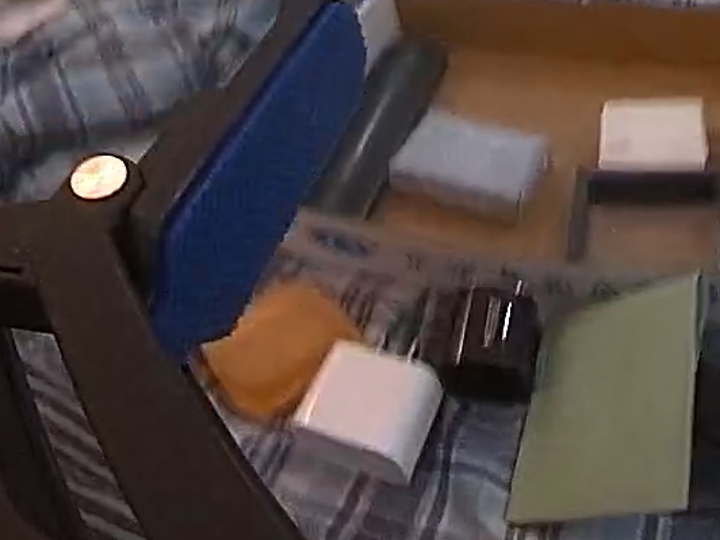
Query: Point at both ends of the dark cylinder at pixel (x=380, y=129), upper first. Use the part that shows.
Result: (x=428, y=37) and (x=333, y=222)
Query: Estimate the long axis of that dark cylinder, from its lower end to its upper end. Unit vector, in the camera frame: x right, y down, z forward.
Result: [0.36, -0.77, 0.52]
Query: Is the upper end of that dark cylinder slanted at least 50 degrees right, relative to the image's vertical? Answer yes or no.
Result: No
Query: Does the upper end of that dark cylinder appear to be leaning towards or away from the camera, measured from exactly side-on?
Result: Away from the camera
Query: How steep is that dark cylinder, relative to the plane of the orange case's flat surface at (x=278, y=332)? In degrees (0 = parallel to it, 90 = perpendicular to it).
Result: 4 degrees
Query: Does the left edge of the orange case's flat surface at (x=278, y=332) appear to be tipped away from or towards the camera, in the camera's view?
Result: Away from the camera
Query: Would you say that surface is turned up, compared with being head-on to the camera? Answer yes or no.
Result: Yes
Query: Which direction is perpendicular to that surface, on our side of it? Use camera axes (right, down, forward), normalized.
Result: [-0.22, -0.55, -0.81]
